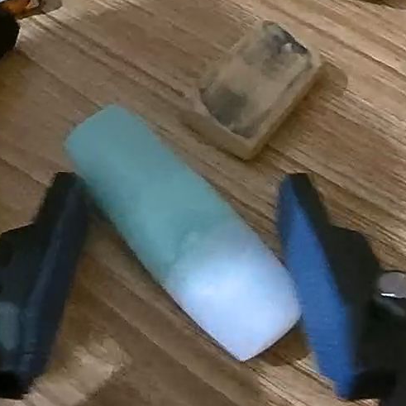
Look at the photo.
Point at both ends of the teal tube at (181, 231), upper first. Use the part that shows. (89, 115) and (277, 341)
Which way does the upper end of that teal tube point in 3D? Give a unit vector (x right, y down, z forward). x=-0.62, y=-0.72, z=0.32
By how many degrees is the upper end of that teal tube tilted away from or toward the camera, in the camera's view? 19 deg away.
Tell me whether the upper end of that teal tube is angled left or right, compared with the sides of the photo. Left.
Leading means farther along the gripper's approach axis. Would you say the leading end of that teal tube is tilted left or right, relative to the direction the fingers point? Left.
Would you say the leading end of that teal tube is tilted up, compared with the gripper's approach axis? Yes.
